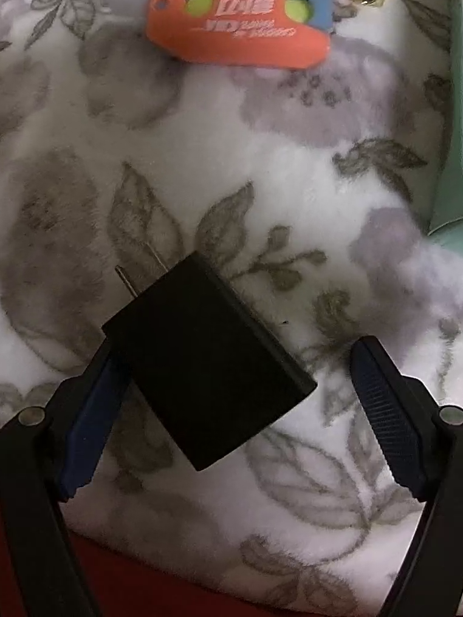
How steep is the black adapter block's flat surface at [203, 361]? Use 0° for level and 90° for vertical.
7 degrees
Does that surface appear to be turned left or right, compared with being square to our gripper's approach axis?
Left
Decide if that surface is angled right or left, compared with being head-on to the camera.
Left
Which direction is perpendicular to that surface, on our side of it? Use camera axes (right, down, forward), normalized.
(-0.20, -0.04, -0.98)
